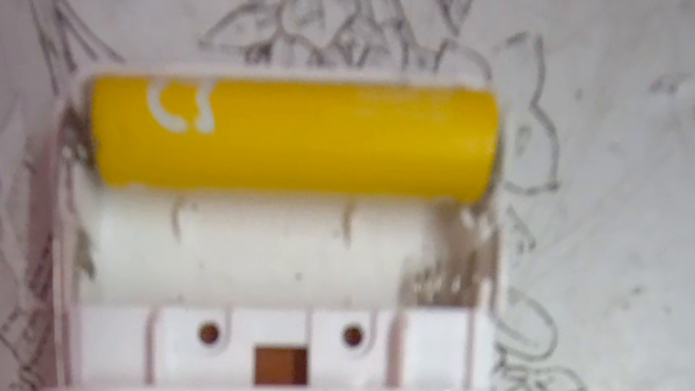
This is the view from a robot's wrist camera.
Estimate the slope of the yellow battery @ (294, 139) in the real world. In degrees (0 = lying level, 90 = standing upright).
3°.

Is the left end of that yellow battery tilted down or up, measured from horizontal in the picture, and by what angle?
Up by 2°.

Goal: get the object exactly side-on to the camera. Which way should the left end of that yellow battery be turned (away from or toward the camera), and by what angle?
Turn it away from the camera by 3°.

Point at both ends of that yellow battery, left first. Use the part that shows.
(89, 134) and (501, 145)

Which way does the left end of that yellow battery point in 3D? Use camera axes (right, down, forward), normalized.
[-0.99, -0.04, -0.13]

